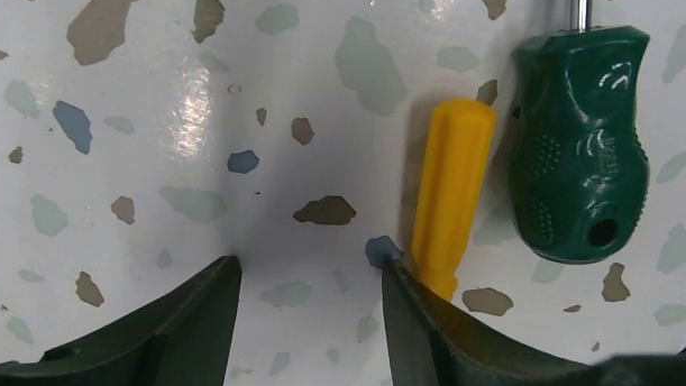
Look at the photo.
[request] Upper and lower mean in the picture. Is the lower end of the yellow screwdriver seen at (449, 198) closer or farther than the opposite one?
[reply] farther
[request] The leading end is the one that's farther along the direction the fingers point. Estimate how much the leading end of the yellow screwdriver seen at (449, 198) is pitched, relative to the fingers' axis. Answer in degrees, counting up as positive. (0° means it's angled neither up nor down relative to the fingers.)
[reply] 73
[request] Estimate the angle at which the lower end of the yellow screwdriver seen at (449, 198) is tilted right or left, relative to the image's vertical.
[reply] left by 12°
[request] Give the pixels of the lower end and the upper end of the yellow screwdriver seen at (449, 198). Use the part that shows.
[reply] (427, 296) and (470, 99)
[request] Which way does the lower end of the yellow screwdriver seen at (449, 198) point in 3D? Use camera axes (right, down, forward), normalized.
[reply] (-0.06, 0.86, 0.51)
